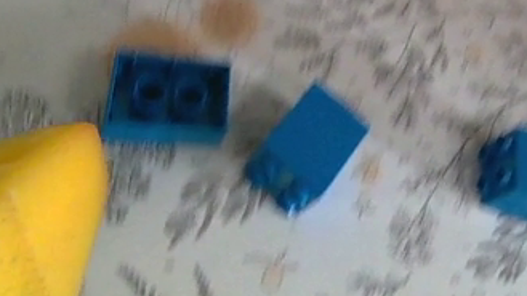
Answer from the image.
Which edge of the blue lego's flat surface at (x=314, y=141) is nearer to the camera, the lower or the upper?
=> The lower edge.
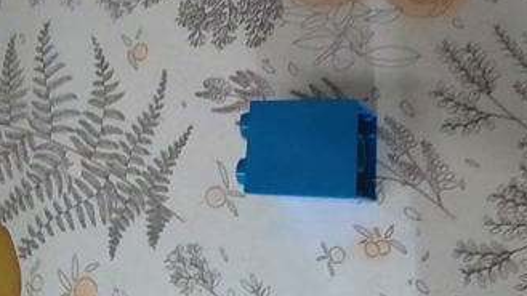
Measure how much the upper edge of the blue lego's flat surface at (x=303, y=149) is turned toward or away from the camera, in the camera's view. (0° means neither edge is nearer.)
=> 8 degrees away from the camera.
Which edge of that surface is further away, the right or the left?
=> The left edge.
